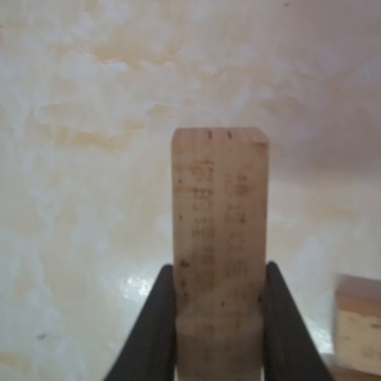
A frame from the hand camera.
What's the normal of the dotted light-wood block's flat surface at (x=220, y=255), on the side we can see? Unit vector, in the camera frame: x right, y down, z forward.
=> x=-0.02, y=0.30, z=-0.95
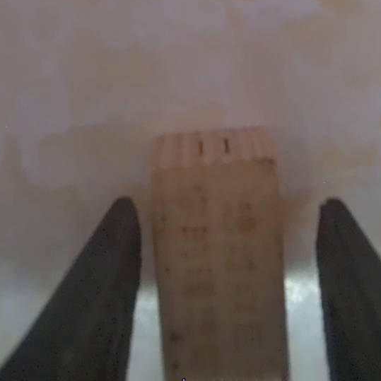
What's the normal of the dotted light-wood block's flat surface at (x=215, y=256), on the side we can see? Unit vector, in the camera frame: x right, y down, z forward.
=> x=-0.04, y=0.28, z=-0.96
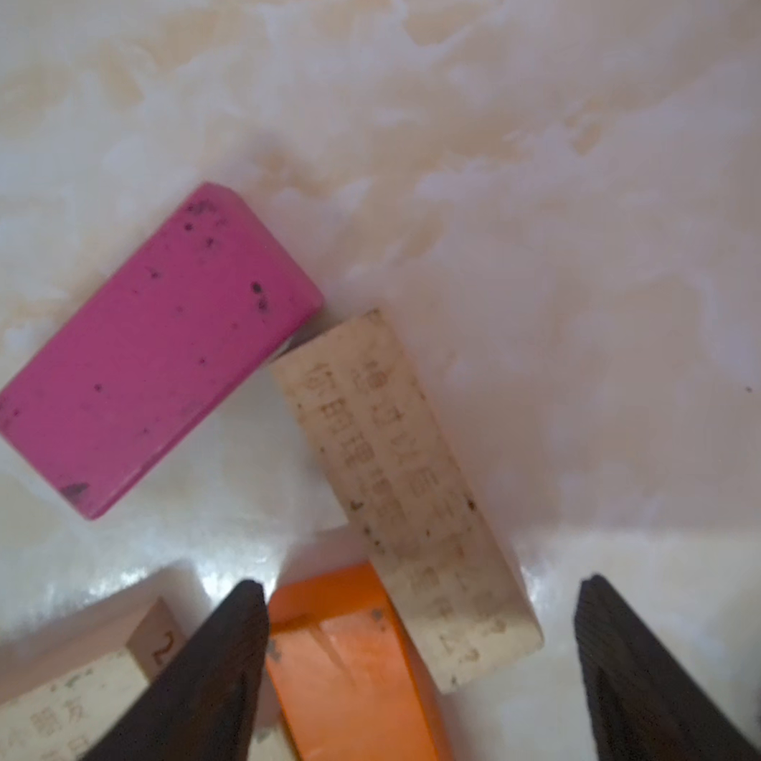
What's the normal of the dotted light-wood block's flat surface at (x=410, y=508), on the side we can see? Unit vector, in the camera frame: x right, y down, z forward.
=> x=-0.06, y=0.27, z=-0.96
